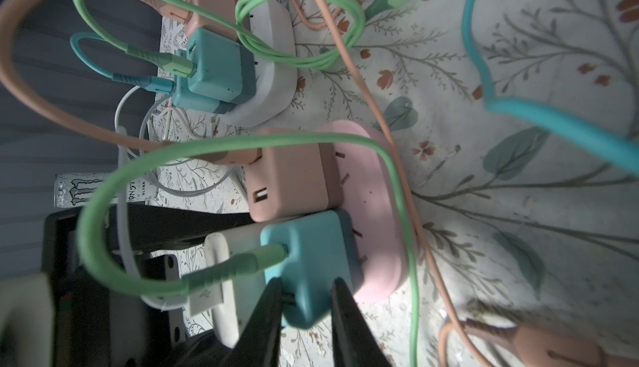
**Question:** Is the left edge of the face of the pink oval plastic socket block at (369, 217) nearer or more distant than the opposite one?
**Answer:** more distant

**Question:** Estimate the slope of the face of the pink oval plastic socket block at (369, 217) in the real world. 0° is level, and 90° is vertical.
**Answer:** 3°

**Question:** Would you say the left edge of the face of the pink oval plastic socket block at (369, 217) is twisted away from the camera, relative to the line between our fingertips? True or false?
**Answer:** true

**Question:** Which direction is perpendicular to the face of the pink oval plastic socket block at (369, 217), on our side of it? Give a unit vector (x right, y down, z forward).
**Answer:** [-0.60, 0.06, -0.80]

